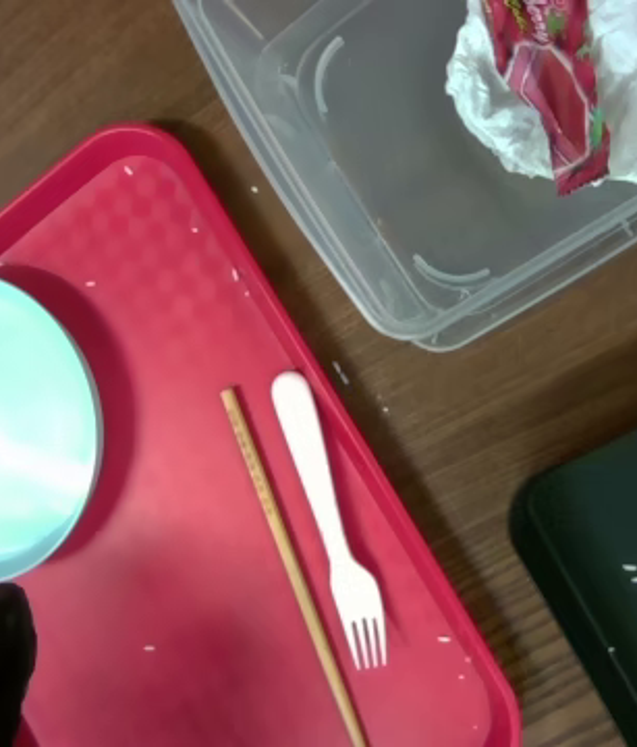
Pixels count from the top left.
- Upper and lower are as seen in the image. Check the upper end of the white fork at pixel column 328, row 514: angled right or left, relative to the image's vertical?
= left
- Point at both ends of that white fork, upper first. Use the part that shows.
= column 285, row 373 and column 375, row 667
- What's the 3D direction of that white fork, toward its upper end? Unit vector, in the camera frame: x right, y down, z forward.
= [-0.29, -0.96, 0.03]
